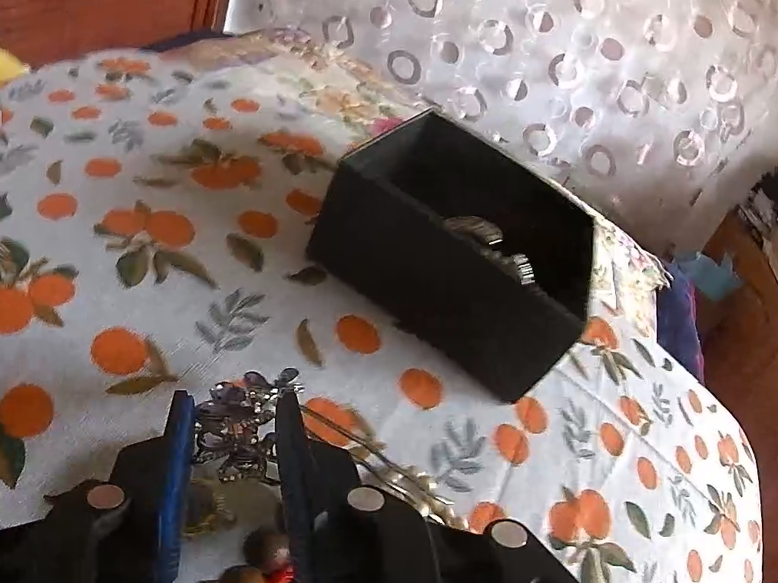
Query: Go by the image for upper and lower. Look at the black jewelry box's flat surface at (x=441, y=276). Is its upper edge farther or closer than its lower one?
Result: Closer
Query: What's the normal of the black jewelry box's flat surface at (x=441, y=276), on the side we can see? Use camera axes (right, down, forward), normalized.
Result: [-0.43, 0.48, -0.77]
